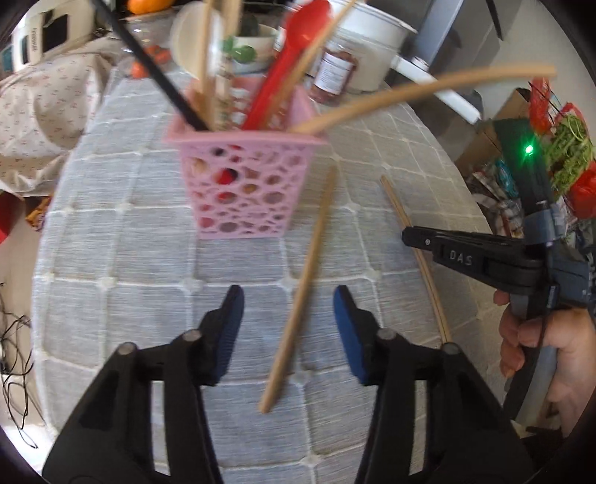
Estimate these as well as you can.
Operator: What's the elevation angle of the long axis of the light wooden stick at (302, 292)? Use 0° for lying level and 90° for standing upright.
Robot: 2 deg
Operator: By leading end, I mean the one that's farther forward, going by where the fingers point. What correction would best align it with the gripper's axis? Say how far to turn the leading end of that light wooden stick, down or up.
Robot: turn it 41 deg down
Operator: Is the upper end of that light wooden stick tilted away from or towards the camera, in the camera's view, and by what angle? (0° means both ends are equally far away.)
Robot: 28 deg away
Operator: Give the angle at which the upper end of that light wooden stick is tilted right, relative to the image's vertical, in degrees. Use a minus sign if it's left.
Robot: 16
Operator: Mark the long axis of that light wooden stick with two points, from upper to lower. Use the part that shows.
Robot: (334, 167) and (264, 413)
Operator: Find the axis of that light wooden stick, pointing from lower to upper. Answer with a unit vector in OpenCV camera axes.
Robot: x=0.26, y=-0.81, z=0.52
